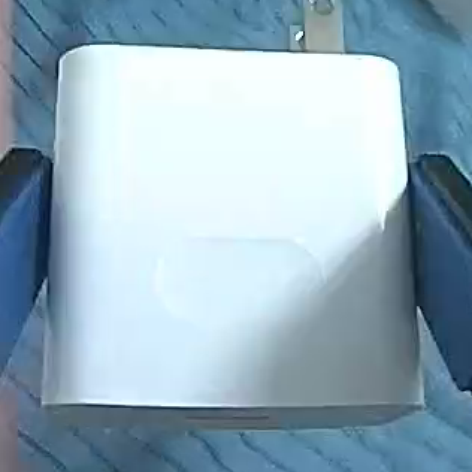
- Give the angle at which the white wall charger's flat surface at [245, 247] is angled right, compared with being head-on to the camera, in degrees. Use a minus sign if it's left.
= 6
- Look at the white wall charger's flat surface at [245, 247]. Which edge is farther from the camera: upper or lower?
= The upper edge
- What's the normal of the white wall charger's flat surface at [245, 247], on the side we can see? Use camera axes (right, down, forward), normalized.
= (0.10, -0.22, -0.97)
